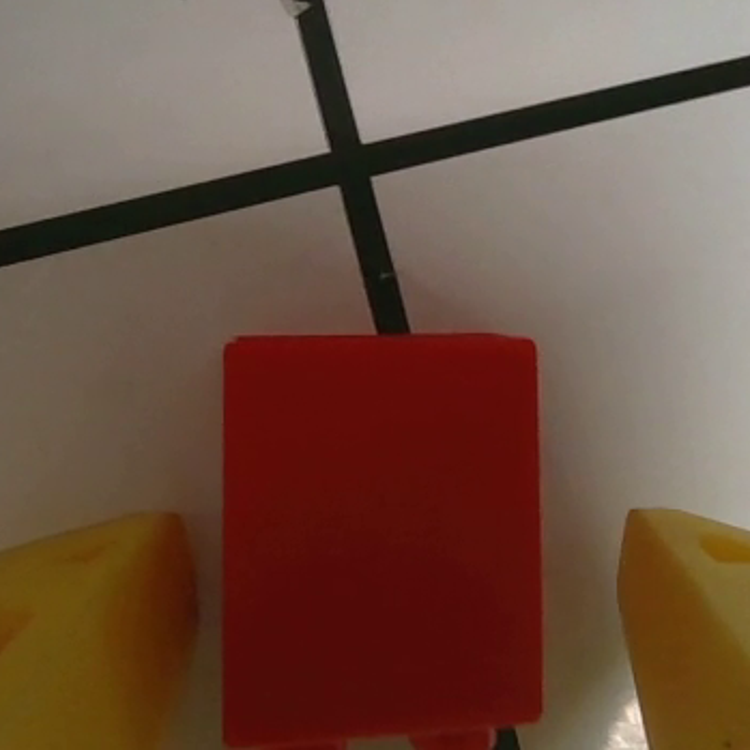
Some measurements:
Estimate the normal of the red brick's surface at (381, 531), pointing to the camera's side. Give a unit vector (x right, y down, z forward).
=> x=0.08, y=0.10, z=-0.99
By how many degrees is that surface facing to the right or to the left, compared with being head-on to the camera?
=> Right by 5 degrees.
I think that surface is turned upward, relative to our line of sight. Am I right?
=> No.
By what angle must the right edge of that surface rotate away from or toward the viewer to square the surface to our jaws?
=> Turn it toward the viewer by 6 degrees.
